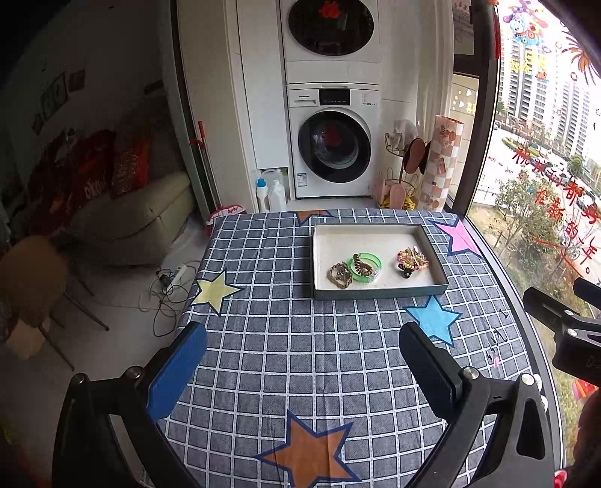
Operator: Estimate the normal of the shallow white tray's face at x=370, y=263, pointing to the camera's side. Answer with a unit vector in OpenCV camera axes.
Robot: (-0.07, -0.75, -0.66)
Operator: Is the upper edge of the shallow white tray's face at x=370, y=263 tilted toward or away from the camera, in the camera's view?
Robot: Away.
